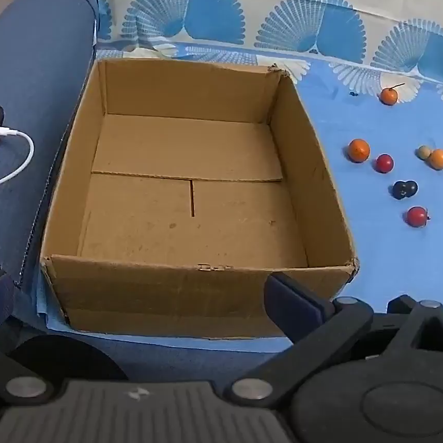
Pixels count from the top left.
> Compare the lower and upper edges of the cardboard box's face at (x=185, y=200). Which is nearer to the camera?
the lower edge
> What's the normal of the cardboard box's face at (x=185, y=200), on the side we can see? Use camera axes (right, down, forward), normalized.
x=0.16, y=-0.61, z=-0.78
